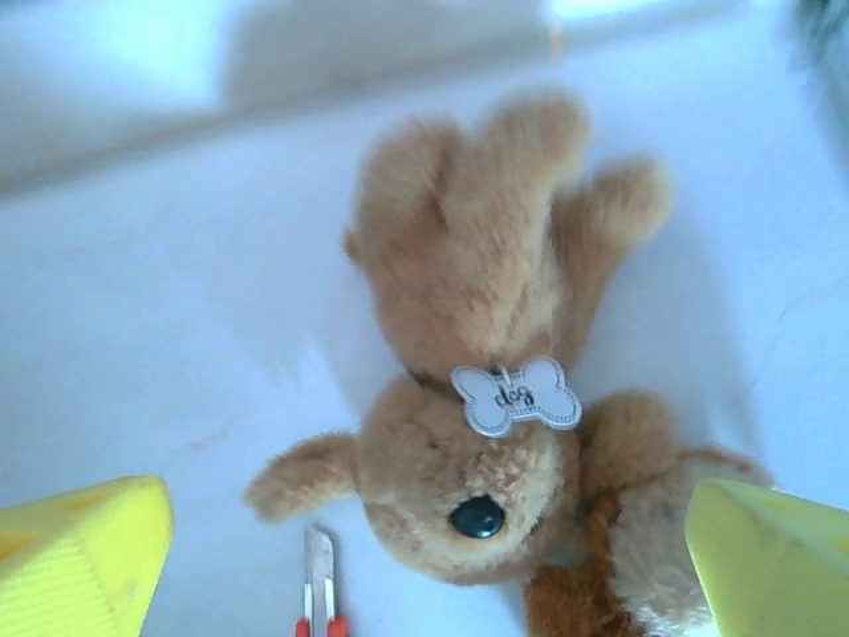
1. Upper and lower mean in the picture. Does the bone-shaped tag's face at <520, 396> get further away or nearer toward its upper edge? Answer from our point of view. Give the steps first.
Normal (right, down, forward): x=0.16, y=-0.64, z=-0.75
Result: further away
